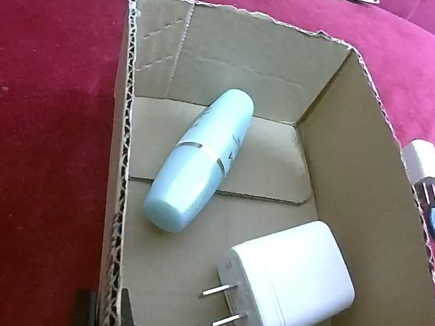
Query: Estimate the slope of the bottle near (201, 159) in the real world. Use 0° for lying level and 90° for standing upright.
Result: 1°.
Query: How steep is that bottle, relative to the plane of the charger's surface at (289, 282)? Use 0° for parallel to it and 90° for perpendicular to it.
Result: 2°.
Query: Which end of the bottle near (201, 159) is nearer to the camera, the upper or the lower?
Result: Lower.
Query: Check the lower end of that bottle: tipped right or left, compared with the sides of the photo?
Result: Left.
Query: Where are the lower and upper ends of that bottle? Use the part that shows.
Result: (158, 226) and (243, 91)
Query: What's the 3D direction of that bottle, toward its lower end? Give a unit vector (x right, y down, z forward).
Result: (-0.39, 0.65, -0.65)
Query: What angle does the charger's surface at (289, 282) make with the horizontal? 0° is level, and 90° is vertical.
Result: 2°.
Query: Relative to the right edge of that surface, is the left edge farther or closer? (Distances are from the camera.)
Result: Closer.
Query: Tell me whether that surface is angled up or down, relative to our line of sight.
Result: Up.
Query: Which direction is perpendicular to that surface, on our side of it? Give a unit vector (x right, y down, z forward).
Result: (0.29, -0.55, -0.78)
